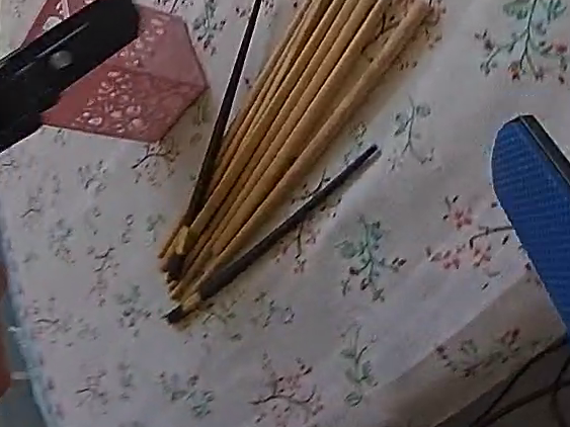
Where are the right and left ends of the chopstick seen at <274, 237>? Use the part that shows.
<377, 146> and <166, 322>

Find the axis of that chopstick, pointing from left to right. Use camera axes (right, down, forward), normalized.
[0.60, -0.54, -0.59]

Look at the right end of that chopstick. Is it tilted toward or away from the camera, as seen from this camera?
toward

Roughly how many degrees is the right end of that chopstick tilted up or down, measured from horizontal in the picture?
40° up

